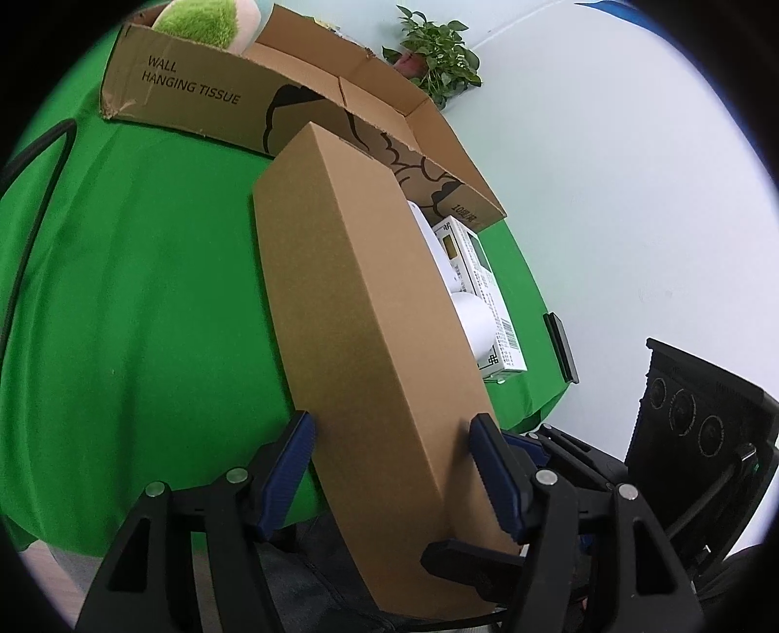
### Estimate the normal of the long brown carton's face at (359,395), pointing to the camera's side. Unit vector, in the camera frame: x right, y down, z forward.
(-0.53, -0.13, -0.84)

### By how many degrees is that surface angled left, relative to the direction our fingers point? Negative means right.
34

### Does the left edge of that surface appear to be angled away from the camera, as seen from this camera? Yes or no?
yes

